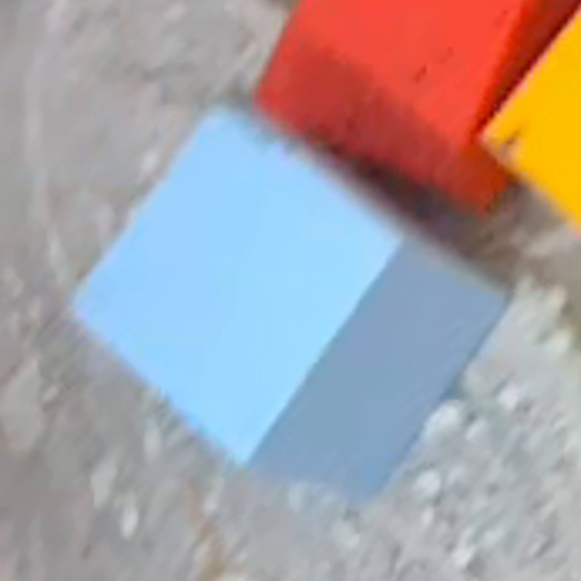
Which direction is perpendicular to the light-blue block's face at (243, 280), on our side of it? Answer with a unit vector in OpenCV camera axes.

(-0.50, -0.20, -0.84)

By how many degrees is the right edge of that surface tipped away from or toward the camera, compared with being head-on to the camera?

32 degrees toward the camera

